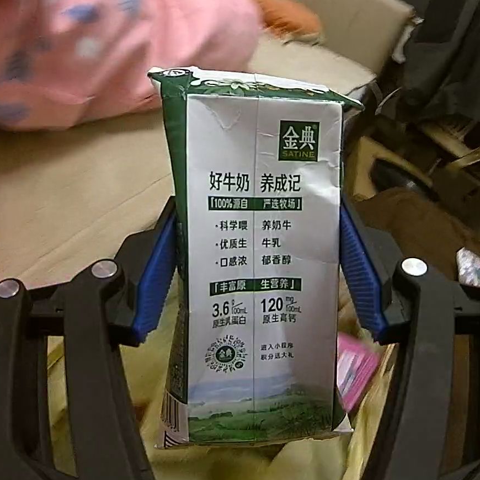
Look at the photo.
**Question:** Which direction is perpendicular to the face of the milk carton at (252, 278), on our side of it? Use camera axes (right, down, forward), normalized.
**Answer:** [0.19, 0.09, -0.98]

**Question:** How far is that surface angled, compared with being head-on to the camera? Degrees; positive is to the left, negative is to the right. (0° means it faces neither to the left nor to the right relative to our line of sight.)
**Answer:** -14

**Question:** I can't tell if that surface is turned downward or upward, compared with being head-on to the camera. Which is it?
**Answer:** Down.

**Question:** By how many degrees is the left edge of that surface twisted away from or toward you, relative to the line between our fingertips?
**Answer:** Toward by 13°.

